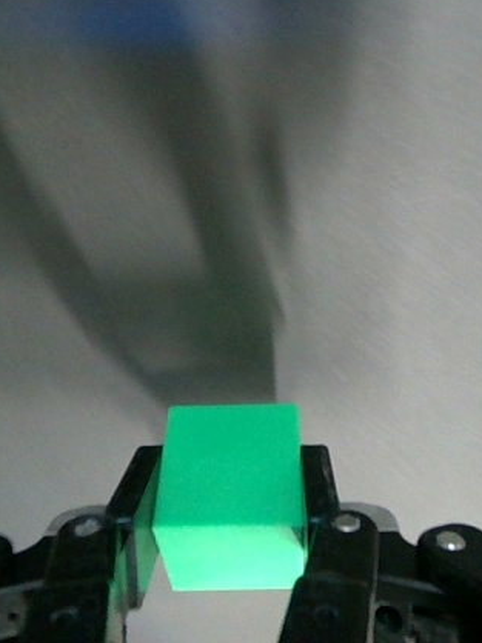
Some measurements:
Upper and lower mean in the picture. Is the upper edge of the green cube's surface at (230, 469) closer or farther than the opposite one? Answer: Farther.
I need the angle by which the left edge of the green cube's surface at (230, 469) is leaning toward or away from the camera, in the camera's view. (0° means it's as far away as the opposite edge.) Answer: 4 degrees away from the camera.
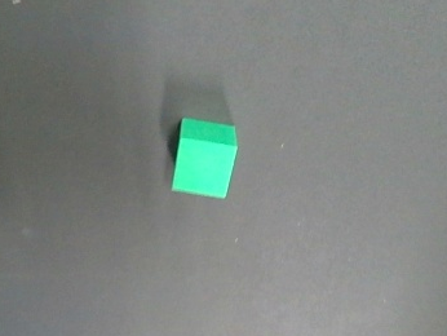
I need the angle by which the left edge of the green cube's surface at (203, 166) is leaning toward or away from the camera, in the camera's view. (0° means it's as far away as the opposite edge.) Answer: 3 degrees away from the camera.
